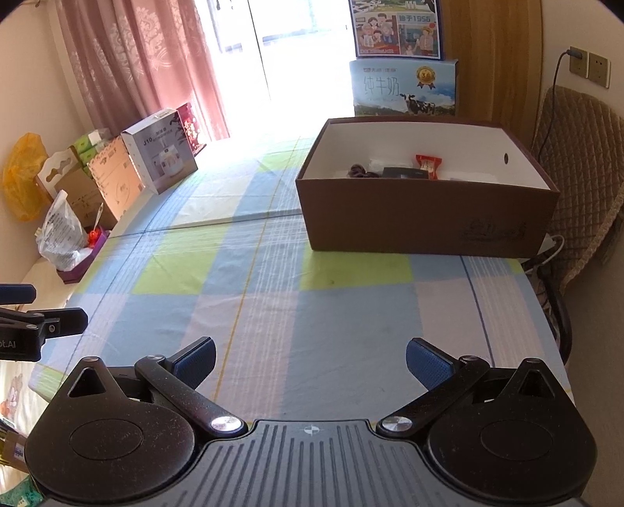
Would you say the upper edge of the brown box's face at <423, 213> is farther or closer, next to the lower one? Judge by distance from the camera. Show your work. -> Normal (right, down, forward): [-0.20, 0.71, -0.67]
Result: Closer
